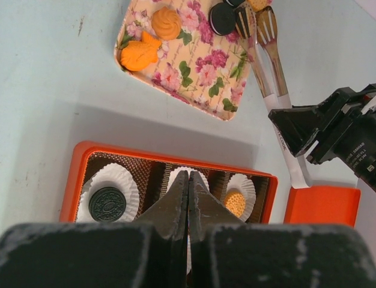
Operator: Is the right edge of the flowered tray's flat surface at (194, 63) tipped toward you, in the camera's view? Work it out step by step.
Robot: Normal (right, down, forward): [0.54, 0.15, -0.83]
Result: no
